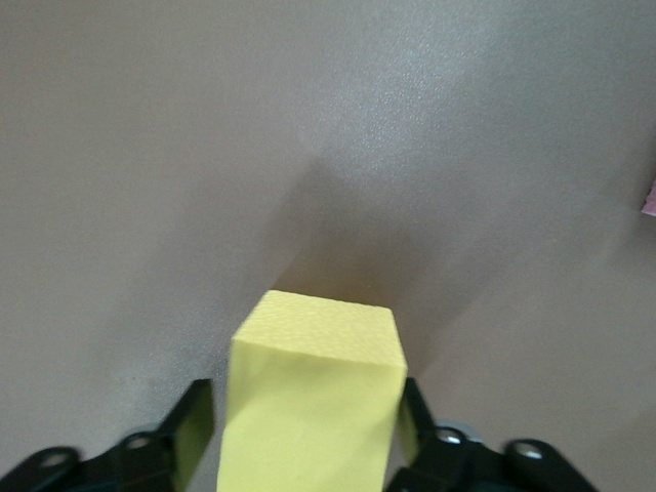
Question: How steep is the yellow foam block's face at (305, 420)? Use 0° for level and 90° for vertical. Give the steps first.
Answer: Normal (right, down, forward): [-0.06, 0.14, -0.99]
Up: [-0.07, 0.17, -0.98]
Result: 2°.

